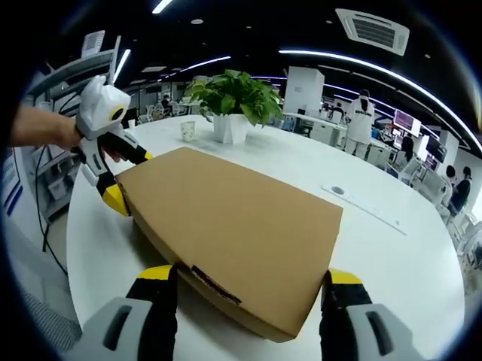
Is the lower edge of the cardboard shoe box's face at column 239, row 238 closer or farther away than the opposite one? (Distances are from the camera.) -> Closer
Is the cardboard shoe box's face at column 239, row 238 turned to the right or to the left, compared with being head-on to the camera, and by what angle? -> 3° right
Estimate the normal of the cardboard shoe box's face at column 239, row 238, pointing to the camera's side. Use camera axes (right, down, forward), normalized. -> x=0.06, y=-0.87, z=-0.49
